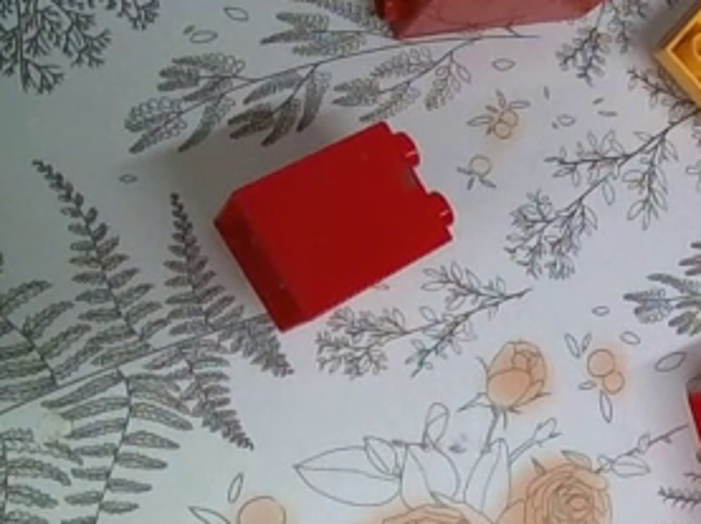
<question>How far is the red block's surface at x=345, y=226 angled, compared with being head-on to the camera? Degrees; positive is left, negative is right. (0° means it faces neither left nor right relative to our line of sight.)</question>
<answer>-13</answer>
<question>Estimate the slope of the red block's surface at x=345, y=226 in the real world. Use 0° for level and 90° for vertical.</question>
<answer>1 deg.</answer>
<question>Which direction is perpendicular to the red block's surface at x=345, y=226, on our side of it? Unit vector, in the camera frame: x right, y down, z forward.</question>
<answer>(0.23, -0.16, -0.96)</answer>
